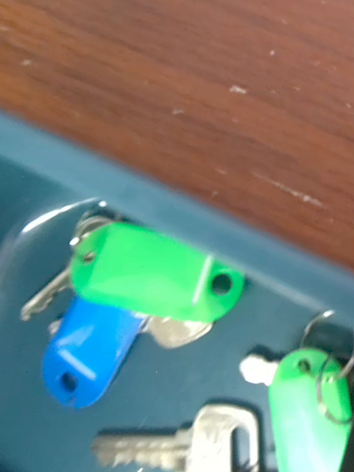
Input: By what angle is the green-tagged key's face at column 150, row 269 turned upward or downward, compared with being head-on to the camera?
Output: 4° up
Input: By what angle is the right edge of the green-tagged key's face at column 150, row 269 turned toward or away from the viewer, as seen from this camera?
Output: 20° toward
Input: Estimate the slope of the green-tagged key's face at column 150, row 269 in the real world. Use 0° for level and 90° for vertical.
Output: 14°
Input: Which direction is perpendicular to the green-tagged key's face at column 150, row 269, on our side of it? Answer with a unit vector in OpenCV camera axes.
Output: x=-0.30, y=-0.13, z=-0.95
